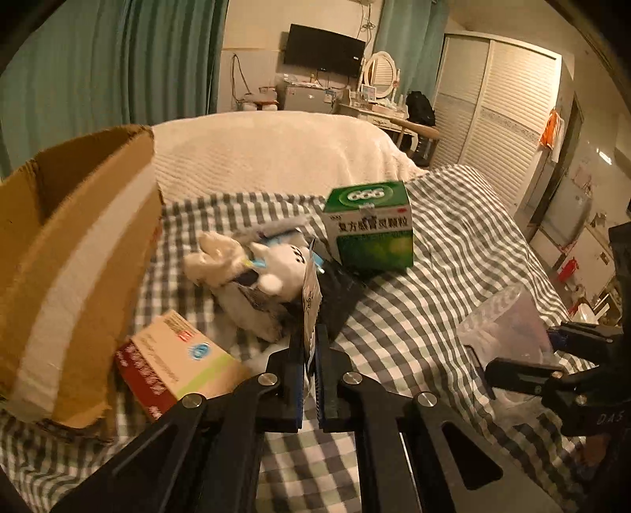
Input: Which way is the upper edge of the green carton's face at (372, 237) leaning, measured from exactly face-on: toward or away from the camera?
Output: Toward the camera.
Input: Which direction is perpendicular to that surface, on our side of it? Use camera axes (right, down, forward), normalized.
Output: x=-0.21, y=0.53, z=-0.82
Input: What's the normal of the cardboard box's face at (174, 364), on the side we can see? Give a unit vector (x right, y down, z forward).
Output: x=-0.01, y=-0.86, z=-0.52
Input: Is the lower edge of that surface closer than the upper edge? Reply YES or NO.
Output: YES
